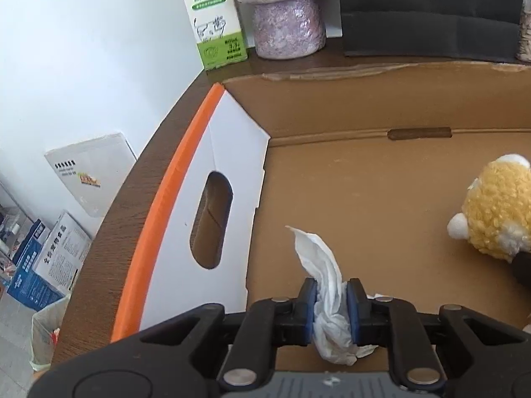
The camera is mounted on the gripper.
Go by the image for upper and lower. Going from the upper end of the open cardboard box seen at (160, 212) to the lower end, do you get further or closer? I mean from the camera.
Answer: closer
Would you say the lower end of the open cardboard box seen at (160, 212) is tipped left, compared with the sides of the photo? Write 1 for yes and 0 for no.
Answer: 1
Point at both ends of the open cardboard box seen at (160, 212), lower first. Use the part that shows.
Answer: (122, 347) and (218, 83)
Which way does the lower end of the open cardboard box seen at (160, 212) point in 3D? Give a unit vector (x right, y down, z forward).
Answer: x=-0.10, y=0.74, z=-0.66
